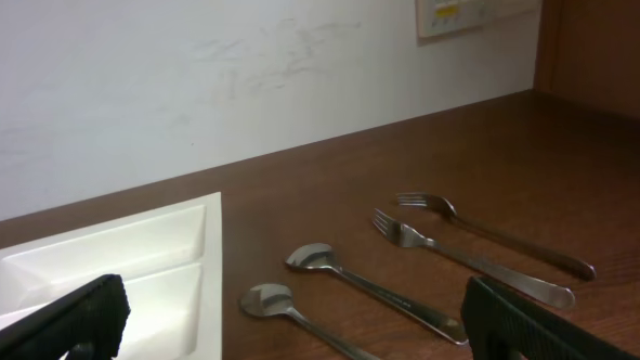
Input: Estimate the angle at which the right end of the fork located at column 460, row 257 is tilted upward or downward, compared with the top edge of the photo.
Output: 22° down
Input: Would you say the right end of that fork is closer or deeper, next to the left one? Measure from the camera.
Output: closer
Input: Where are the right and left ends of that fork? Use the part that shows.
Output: column 574, row 303 and column 371, row 221
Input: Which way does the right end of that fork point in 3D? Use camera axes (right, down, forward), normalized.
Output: (0.72, 0.25, -0.65)
